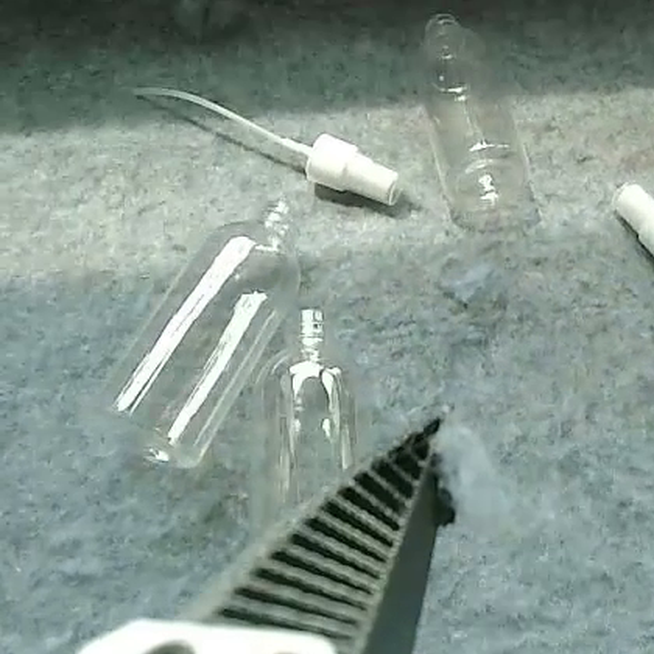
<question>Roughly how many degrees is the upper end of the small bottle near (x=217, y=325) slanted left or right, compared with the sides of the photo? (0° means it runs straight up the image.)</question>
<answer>32° right</answer>
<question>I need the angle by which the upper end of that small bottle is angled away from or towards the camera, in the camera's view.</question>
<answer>23° away</answer>
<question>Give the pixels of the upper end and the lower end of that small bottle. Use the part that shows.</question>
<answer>(x=291, y=206) and (x=137, y=453)</answer>
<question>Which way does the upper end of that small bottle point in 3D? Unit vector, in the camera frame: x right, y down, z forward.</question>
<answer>(0.40, -0.80, 0.44)</answer>
